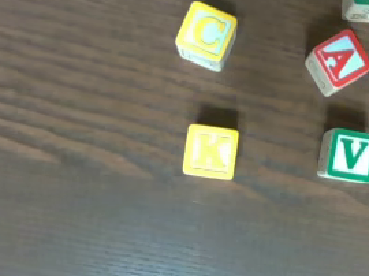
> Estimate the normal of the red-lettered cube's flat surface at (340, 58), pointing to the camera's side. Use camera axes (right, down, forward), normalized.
[-0.08, -0.04, -1.00]
